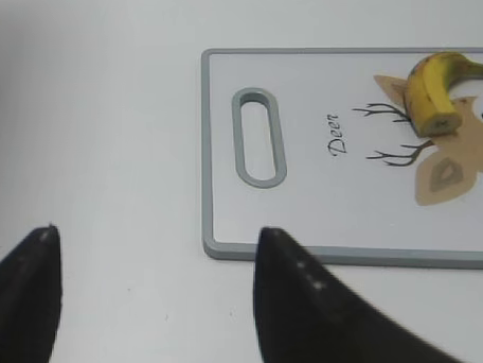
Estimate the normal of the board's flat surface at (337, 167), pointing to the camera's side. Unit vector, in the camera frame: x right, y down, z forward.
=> [0.07, -0.58, -0.81]
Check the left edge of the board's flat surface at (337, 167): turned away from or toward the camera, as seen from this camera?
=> toward
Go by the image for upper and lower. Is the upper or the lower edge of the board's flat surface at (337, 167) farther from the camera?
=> upper
